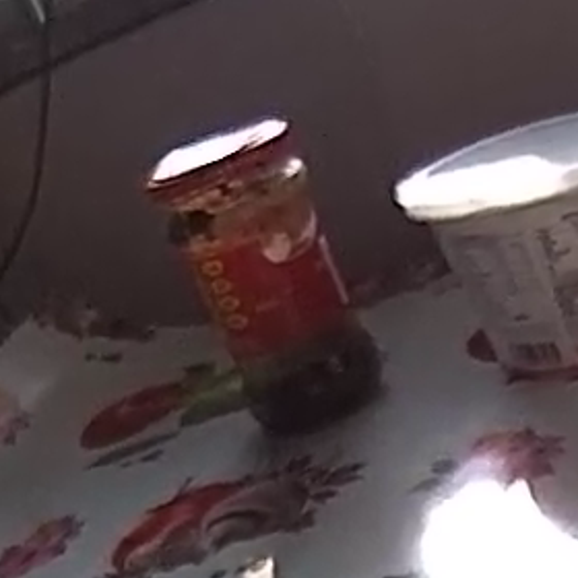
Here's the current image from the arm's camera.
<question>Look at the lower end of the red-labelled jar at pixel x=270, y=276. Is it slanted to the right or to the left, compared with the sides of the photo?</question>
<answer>To the right.</answer>
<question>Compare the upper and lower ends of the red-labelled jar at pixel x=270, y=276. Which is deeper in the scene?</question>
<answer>The lower end.</answer>
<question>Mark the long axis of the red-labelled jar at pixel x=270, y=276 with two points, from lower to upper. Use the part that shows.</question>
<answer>x=332, y=420 and x=210, y=132</answer>
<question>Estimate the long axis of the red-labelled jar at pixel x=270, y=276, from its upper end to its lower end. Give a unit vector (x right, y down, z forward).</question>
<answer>x=0.38, y=0.88, z=0.27</answer>
